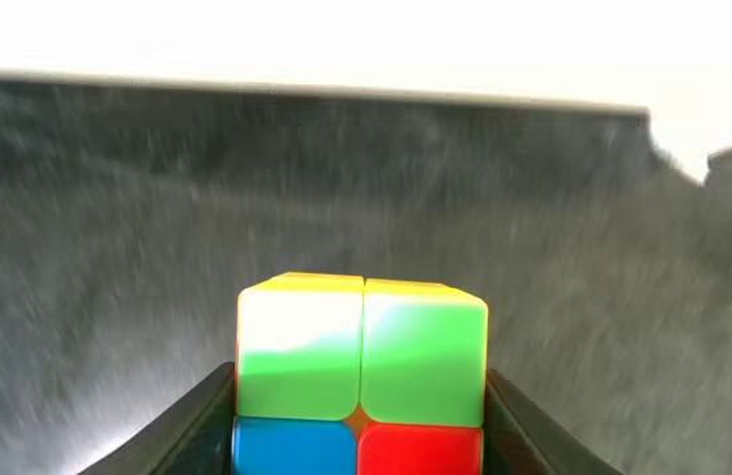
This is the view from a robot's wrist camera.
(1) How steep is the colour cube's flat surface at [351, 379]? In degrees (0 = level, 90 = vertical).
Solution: 9°.
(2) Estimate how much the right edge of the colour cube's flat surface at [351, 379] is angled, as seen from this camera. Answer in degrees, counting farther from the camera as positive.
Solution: -2
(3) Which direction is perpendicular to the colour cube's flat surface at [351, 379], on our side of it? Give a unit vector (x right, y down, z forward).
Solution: (-0.01, -0.07, -1.00)
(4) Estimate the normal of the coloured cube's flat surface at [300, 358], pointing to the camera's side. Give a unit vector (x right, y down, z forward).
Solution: (-0.02, -0.07, -1.00)
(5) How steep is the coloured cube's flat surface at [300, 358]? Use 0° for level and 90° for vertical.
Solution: 10°.
